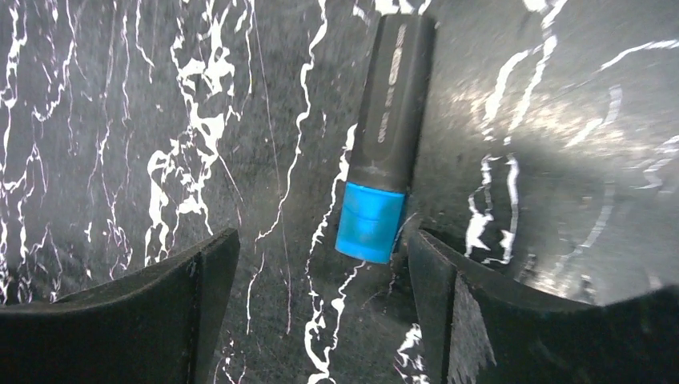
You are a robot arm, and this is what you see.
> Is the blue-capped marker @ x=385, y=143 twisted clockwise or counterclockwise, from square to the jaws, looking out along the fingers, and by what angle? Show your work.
Ends: upper x=409, y=14; lower x=364, y=260
Axis, lower to upper (right, down, forward): [0.17, -0.98, -0.11]
Fingers: [-0.01, -0.76, 0.65]
Result: 14 deg clockwise
